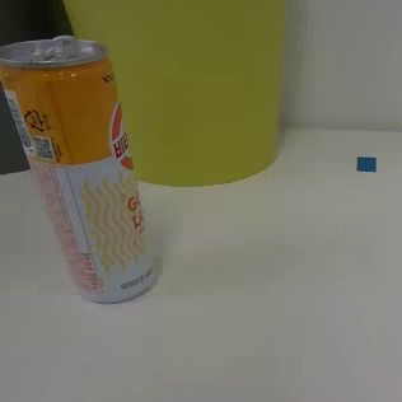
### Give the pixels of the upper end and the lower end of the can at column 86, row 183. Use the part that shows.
column 44, row 38 and column 120, row 301

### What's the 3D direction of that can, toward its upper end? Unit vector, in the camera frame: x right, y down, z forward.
[-0.10, -0.91, -0.40]

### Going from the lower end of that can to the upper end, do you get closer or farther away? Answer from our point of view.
Closer.

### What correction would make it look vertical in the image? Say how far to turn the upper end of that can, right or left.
Turn it right by 16°.

